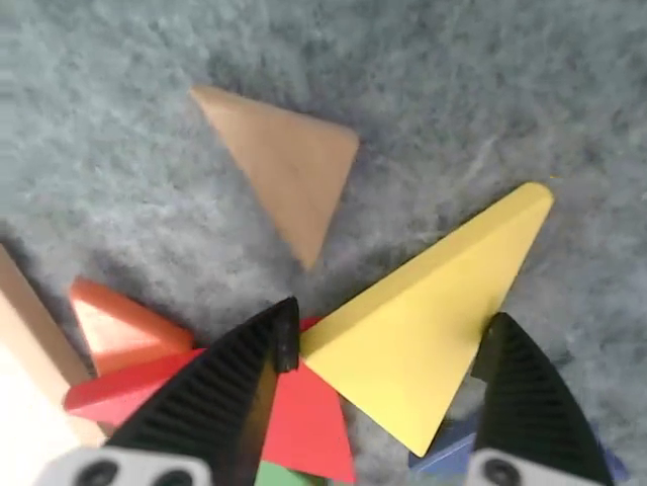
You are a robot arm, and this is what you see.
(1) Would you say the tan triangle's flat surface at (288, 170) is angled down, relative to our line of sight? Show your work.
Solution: Normal (right, down, forward): (-0.02, 0.52, -0.86)
Result: yes
